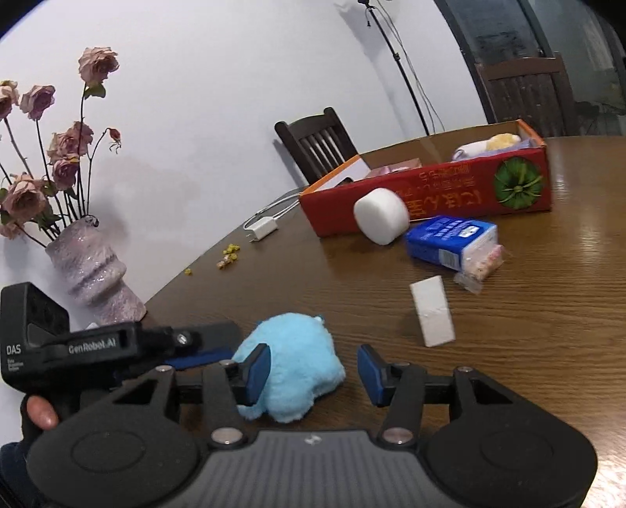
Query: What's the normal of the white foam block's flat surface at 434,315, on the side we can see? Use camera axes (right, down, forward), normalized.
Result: [-0.34, -0.02, -0.94]
